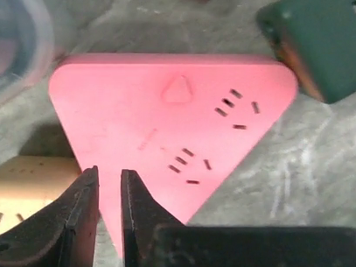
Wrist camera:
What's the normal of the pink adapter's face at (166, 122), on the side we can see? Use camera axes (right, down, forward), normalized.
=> x=0.12, y=0.34, z=-0.93
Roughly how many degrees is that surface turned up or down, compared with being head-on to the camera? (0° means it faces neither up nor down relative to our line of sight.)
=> 18 degrees down
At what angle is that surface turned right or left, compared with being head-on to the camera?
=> 6 degrees right
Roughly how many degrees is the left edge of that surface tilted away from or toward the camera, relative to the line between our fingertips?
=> 0 degrees
